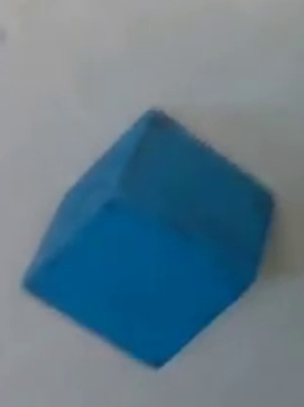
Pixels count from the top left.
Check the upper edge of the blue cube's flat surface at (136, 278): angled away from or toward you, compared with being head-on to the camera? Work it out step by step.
Normal (right, down, forward): (-0.19, 0.57, -0.80)
Result: Toward.

